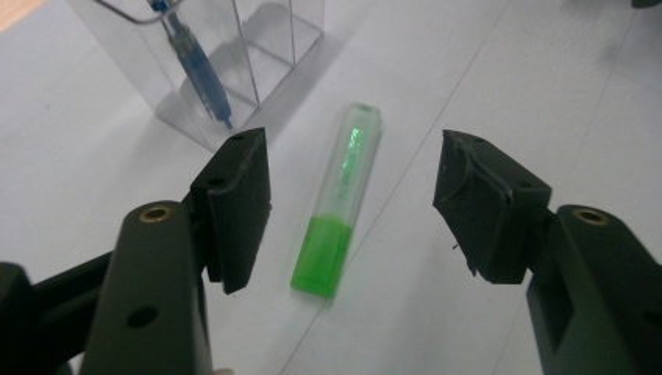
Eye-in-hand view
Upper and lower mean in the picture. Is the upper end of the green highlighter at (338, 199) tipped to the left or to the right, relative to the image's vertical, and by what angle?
16° to the right
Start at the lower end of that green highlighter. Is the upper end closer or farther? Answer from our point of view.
Farther
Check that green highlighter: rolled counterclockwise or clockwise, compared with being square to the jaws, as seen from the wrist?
Clockwise
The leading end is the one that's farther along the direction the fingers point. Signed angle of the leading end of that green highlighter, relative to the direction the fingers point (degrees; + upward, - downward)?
49
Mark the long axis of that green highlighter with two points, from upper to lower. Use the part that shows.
(365, 105) and (311, 293)
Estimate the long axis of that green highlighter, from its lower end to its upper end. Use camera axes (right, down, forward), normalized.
(0.27, -0.88, 0.38)
